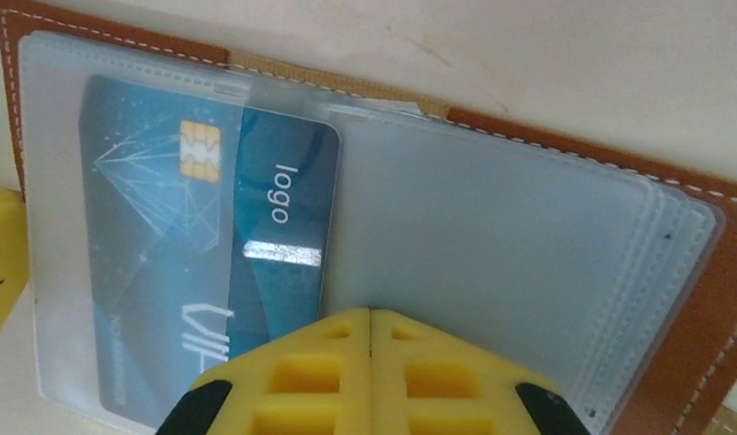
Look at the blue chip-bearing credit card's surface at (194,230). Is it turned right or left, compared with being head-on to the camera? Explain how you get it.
Normal (right, down, forward): [-0.24, 0.36, -0.90]
Result: left
